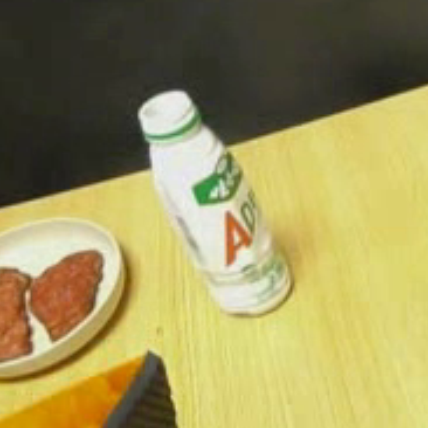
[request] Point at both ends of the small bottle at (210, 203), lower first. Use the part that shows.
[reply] (267, 311) and (156, 94)
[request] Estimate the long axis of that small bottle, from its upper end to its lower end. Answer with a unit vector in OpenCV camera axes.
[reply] (0.35, 0.80, 0.49)
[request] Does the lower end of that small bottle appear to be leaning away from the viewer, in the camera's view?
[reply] Yes
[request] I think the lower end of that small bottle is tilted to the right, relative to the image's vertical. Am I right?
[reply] Yes
